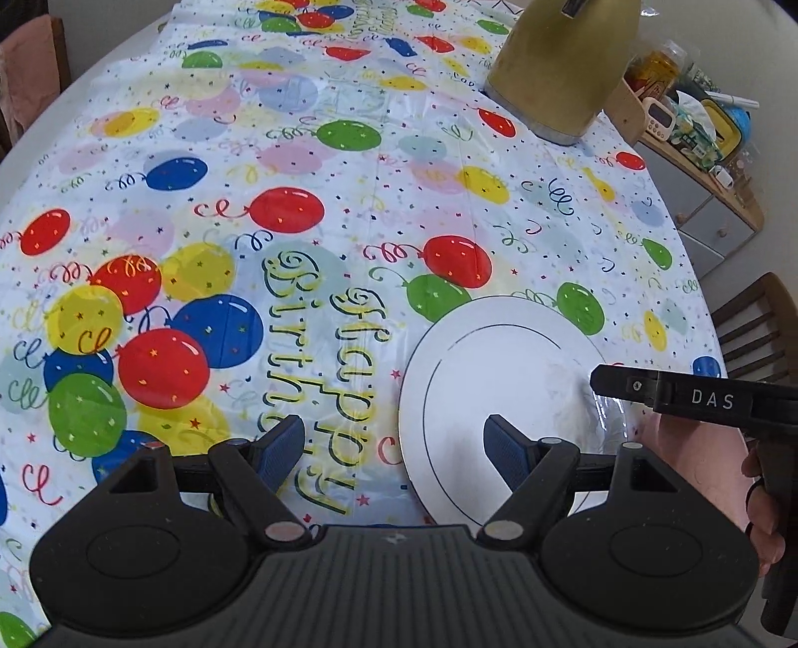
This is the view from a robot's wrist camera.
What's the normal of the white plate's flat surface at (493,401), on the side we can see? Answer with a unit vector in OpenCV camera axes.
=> [0.27, -0.44, -0.85]
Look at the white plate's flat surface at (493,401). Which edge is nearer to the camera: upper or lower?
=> The lower edge
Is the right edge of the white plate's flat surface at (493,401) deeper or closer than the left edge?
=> Deeper
